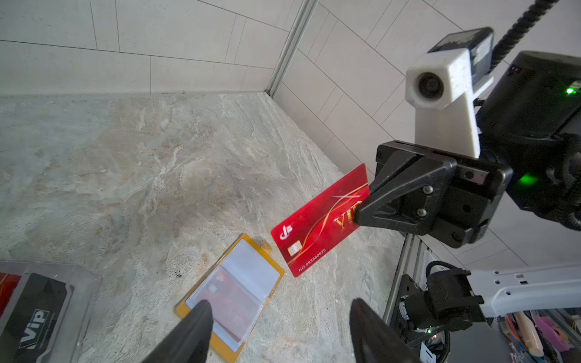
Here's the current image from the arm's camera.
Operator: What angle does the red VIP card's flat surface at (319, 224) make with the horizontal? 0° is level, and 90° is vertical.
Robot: 57°.
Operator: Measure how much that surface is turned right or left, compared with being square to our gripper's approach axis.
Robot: 24° right.
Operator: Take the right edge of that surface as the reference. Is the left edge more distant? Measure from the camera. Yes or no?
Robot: No.
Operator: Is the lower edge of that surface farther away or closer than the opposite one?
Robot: Farther away.
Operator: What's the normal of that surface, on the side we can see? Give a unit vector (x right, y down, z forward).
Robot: [0.46, 0.31, -0.83]
